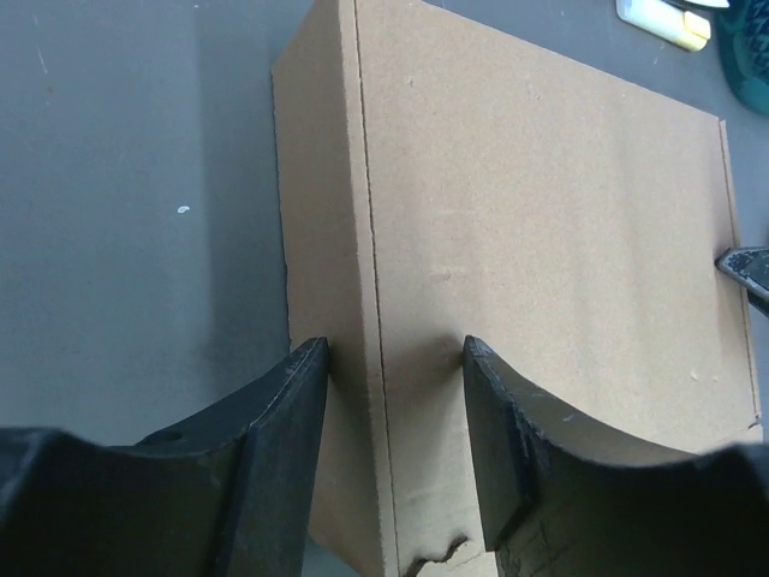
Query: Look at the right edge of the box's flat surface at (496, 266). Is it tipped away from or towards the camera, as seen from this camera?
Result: Away from the camera.
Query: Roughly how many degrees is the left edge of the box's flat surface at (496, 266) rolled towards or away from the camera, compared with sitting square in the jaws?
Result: 34° towards the camera.
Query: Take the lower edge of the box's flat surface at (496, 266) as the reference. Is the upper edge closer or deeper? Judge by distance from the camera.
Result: Deeper.
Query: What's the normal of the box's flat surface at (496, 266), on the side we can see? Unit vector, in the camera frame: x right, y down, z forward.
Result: [0.53, -0.10, -0.84]
